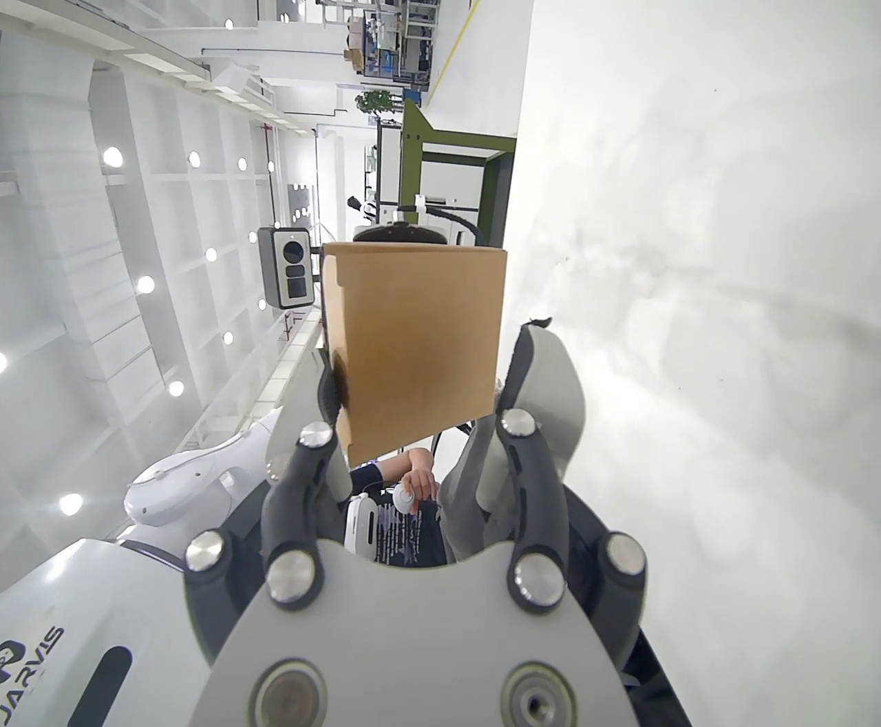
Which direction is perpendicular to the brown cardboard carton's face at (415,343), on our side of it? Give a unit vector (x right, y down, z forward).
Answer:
x=0.46, y=0.30, z=-0.84
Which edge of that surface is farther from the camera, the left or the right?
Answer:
Right.
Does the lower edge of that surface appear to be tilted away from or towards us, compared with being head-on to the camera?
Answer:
Away.
